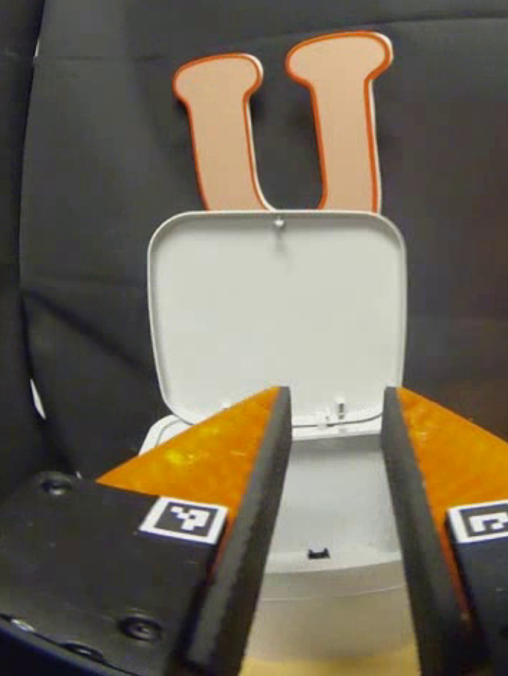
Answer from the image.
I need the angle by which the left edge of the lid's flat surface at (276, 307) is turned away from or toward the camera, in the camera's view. 3 deg toward the camera.
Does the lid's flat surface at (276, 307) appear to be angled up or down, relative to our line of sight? Down.
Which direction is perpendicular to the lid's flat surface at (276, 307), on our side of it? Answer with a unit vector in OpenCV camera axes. [0.01, 0.42, -0.91]
